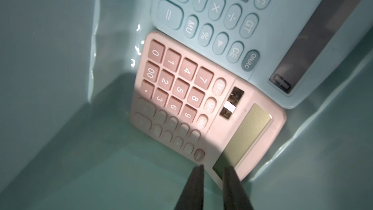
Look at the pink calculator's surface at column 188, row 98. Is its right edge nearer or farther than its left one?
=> Nearer
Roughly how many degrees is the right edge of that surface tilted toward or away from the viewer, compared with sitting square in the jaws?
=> 13° toward
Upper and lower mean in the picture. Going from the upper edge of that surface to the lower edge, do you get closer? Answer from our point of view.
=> No
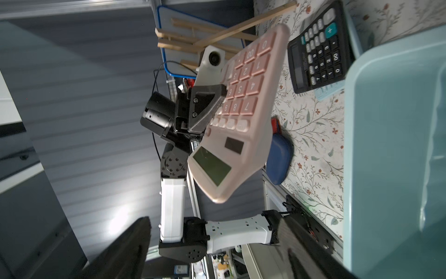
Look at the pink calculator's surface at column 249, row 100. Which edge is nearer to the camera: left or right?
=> Right
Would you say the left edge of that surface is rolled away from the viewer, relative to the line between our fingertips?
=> Yes
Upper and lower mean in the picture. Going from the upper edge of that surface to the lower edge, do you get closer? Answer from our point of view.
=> Yes
